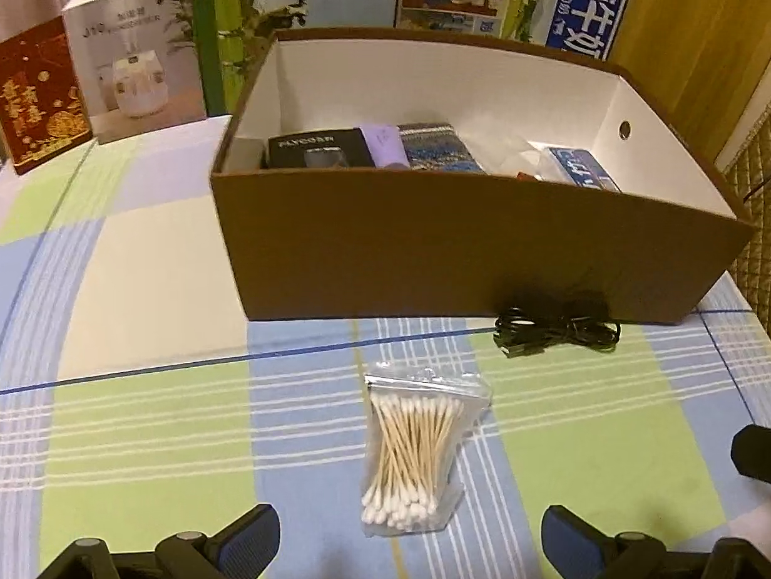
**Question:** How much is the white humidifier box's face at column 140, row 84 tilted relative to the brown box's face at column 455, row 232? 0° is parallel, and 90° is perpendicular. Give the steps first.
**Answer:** Normal (right, down, forward): x=0.23, y=0.75, z=-0.62
Other normal: x=0.06, y=0.77, z=-0.63
Result: 10°

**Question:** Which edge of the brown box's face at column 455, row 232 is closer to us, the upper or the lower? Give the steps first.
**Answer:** Normal (right, down, forward): x=0.06, y=0.77, z=-0.63
Result: upper

